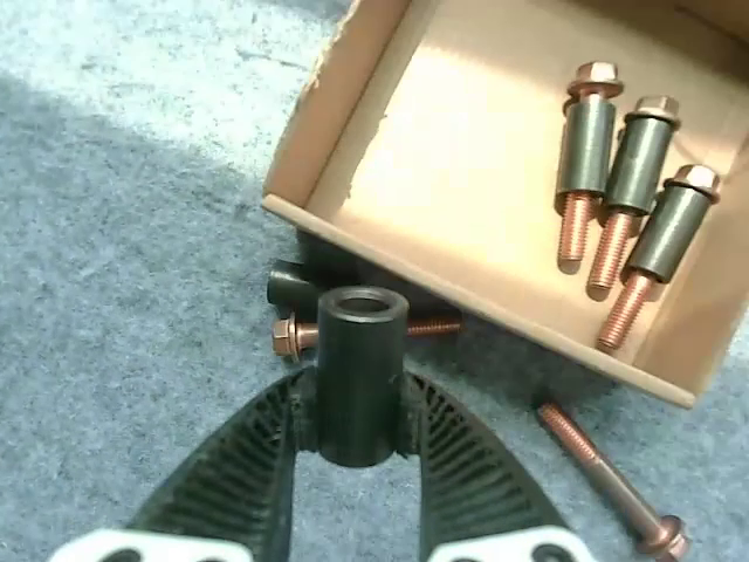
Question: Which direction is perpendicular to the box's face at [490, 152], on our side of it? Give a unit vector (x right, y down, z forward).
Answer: x=-0.06, y=-0.03, z=-1.00

